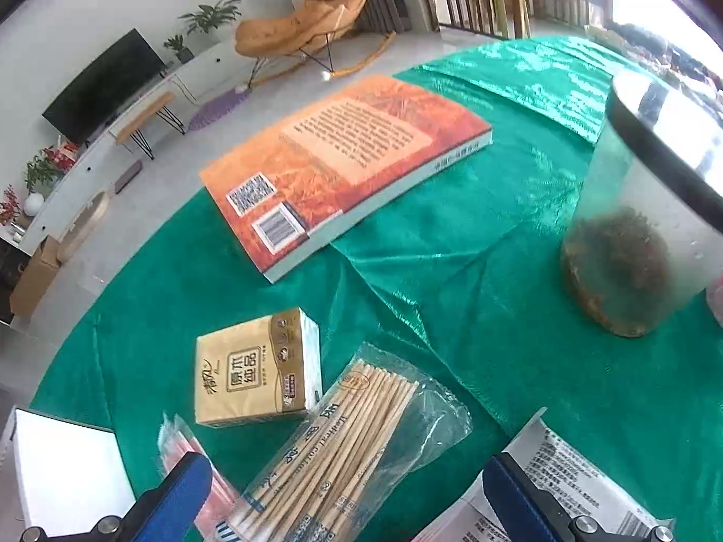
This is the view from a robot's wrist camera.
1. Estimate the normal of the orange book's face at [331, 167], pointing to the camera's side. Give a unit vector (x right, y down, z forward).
(-0.19, -0.48, -0.85)
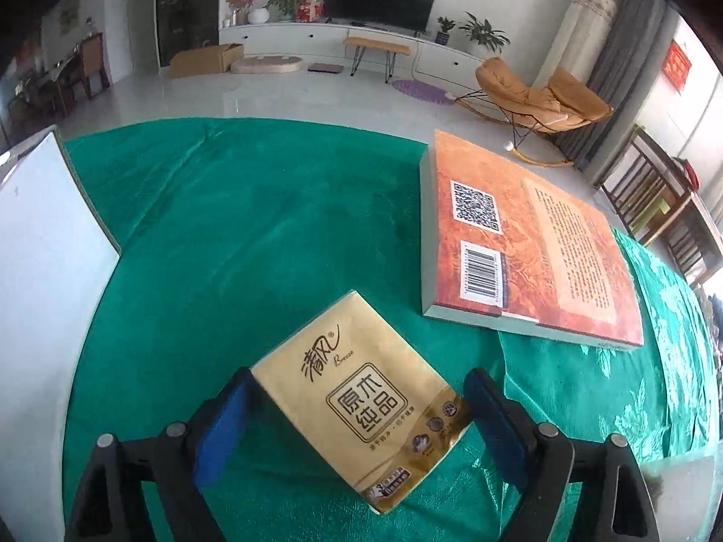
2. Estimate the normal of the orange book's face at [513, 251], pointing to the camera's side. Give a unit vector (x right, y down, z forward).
(0.17, -0.48, -0.86)
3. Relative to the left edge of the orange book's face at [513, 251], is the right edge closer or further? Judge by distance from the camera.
further
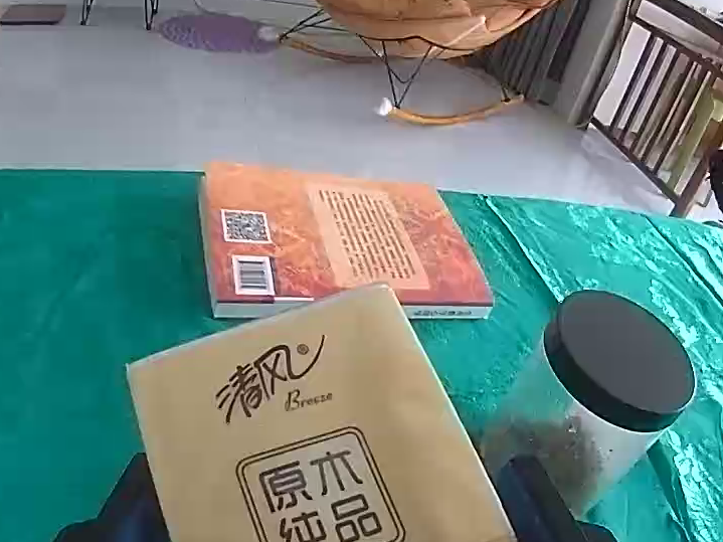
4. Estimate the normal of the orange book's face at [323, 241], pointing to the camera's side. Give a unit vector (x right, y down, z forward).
(0.29, -0.72, -0.64)
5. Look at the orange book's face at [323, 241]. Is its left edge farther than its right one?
no
